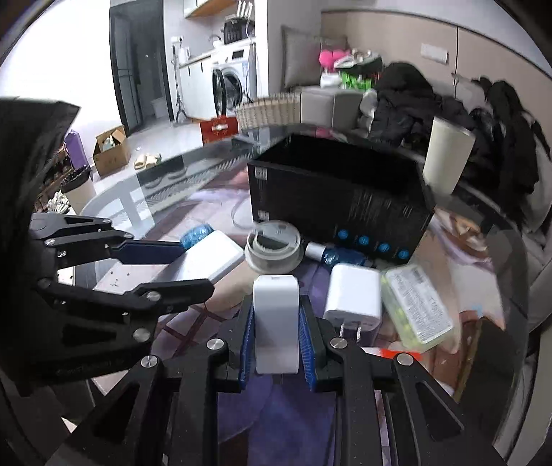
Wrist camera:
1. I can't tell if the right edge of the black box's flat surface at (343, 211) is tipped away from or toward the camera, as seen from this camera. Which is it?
toward
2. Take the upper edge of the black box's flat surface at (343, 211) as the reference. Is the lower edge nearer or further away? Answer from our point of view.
further away
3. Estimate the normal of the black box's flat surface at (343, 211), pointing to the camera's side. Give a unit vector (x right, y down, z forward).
[-0.42, 0.61, -0.67]
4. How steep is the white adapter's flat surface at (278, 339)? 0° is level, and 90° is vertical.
54°
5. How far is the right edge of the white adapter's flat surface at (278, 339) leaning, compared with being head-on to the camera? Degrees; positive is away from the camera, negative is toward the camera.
-4
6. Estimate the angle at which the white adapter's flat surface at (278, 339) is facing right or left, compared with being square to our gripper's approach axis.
left by 4°
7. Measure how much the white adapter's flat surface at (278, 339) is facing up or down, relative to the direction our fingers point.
up by 5°
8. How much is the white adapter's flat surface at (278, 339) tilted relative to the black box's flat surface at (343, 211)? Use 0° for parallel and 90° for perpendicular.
41°
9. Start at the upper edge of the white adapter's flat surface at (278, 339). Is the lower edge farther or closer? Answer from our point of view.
farther
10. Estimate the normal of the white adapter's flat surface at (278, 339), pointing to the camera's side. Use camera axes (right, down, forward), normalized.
[-0.07, 0.10, -0.99]
